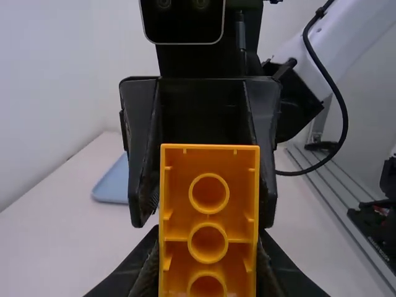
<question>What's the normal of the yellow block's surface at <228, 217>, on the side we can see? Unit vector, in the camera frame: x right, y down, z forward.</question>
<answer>x=-0.01, y=-0.04, z=-1.00</answer>
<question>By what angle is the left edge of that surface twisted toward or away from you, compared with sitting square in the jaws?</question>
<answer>1 degree toward me</answer>
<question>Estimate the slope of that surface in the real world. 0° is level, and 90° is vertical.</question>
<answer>65 degrees</answer>
